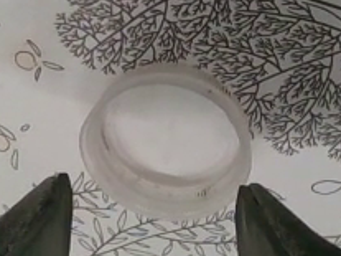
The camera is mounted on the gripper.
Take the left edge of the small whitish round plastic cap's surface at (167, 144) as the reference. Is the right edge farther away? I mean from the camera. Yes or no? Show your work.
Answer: Normal (right, down, forward): [-0.17, 0.52, -0.84]
Result: No
